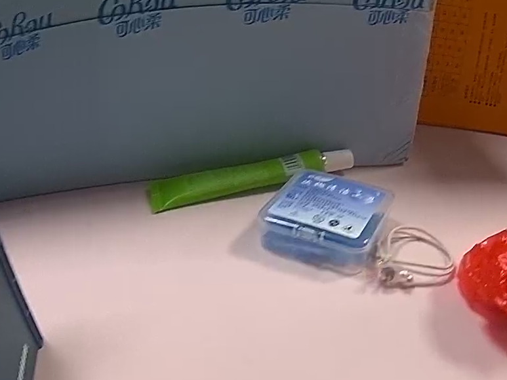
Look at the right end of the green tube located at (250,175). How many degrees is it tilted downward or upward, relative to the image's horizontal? Upward by 13 degrees
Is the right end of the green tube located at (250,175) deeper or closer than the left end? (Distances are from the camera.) Deeper
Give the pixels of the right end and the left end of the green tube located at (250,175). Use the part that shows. (351,154) and (149,201)
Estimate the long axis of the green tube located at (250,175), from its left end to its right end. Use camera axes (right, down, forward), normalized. (0.96, -0.23, 0.14)
